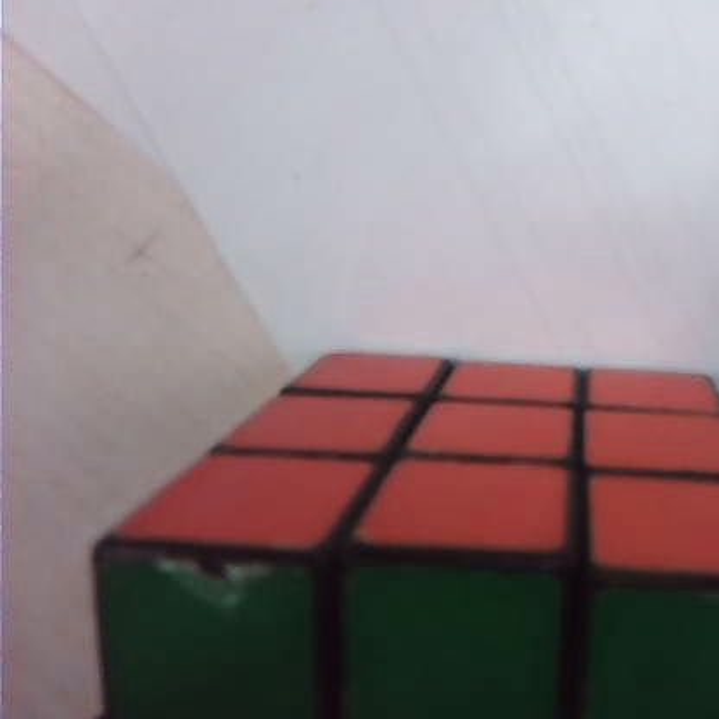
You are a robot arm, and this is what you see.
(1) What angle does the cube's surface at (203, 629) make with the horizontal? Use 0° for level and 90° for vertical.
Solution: 2 deg.
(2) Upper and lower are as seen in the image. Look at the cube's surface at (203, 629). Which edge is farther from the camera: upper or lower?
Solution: Lower.
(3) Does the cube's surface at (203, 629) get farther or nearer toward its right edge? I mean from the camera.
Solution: Nearer.
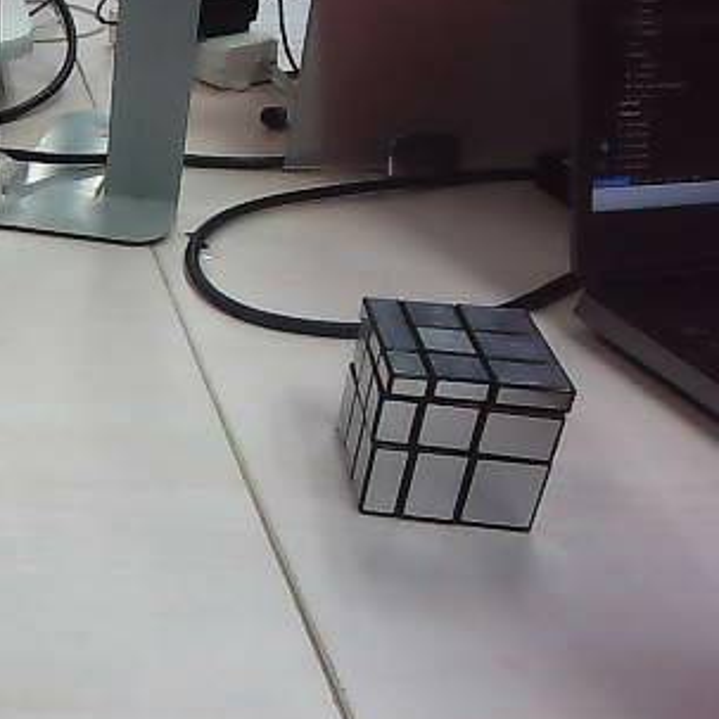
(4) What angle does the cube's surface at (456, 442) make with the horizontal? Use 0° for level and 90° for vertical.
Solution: 90 deg.
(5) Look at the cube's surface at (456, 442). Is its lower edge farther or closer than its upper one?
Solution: Farther.
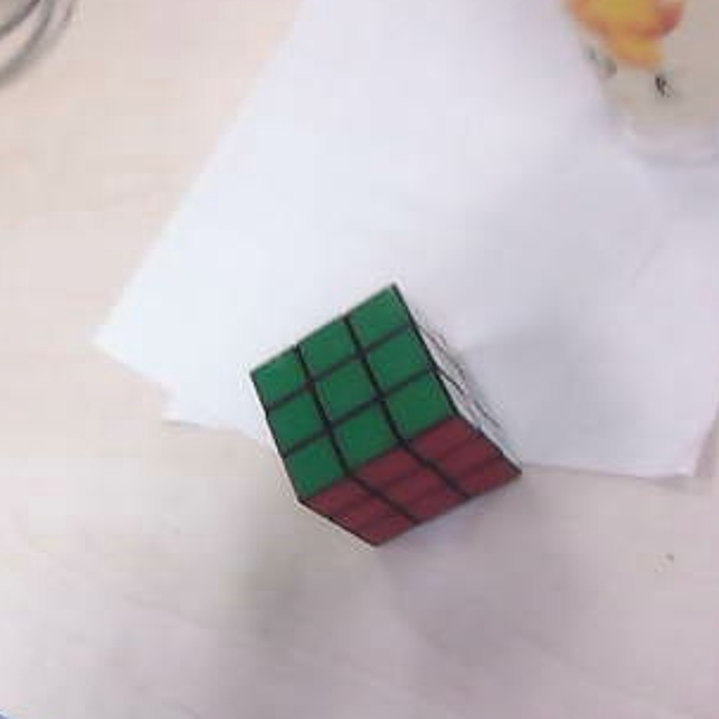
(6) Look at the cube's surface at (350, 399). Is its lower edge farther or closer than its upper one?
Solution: Closer.
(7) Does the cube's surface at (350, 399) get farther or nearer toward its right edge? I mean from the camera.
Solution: Nearer.
